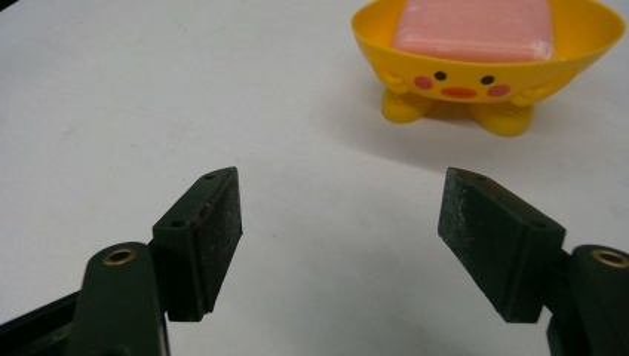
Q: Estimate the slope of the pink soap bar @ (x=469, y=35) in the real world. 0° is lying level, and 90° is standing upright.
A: 2 deg
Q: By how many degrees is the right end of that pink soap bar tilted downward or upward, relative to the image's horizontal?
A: Down by 4 deg
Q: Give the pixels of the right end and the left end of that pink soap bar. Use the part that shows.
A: (x=557, y=41) and (x=394, y=30)
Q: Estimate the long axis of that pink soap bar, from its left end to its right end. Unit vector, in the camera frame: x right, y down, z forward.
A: [0.93, 0.20, -0.30]
